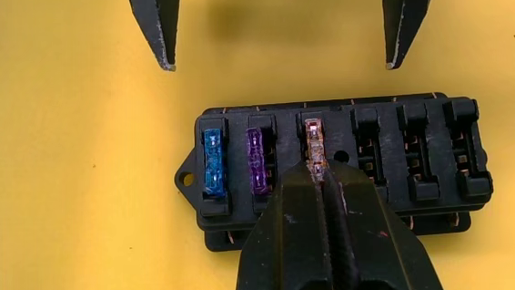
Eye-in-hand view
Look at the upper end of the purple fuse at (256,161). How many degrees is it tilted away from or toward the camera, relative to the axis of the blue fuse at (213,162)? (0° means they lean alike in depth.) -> 3° toward
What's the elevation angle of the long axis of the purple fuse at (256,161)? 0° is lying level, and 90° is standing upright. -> 2°
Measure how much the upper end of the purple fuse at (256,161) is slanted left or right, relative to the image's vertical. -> 6° left
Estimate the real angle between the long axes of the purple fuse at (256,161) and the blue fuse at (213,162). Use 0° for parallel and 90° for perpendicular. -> 3°
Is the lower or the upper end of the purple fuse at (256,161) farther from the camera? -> Upper
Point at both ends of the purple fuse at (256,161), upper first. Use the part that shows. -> (253,127) and (260,195)
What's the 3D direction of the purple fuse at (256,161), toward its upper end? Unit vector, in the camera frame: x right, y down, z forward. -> [-0.10, -0.96, 0.28]
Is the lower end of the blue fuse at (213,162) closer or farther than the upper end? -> Closer
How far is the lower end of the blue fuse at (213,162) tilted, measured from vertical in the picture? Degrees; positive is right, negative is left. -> 2
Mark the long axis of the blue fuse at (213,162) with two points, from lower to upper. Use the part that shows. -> (214,197) and (212,128)
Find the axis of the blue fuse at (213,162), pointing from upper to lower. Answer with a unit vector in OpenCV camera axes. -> [0.07, 0.94, -0.33]
